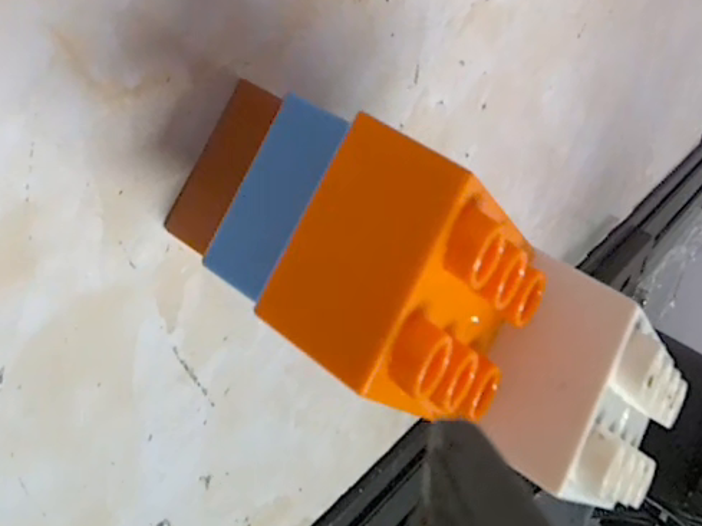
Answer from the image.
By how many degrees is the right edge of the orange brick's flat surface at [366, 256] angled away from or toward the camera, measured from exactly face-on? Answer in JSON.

{"direction": "toward", "degrees": 16}

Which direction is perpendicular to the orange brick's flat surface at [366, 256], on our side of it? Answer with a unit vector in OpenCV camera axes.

[-0.28, -0.17, -0.94]

